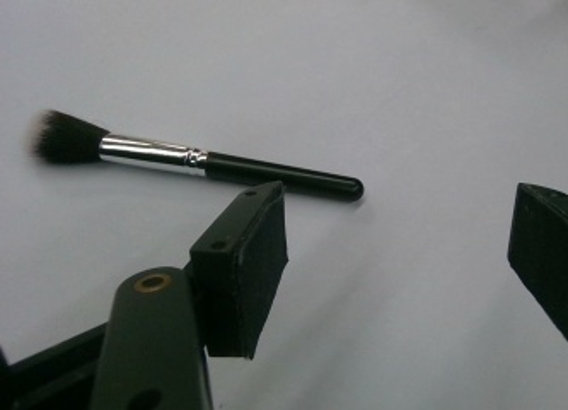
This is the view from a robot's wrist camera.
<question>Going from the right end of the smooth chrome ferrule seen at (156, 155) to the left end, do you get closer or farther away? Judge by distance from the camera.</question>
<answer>Farther away.</answer>
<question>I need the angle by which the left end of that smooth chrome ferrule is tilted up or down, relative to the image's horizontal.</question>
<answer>Up by 9 degrees.</answer>
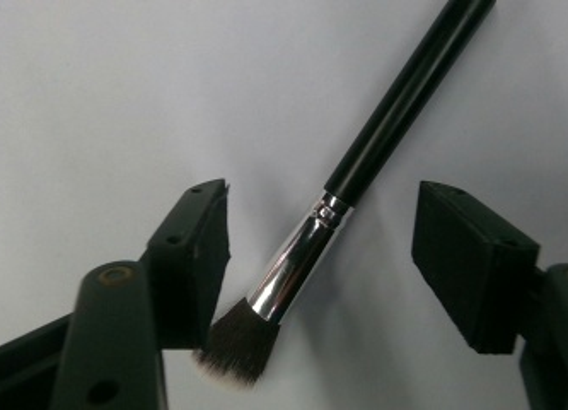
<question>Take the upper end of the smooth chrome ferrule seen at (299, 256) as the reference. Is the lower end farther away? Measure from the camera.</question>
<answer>Yep.</answer>
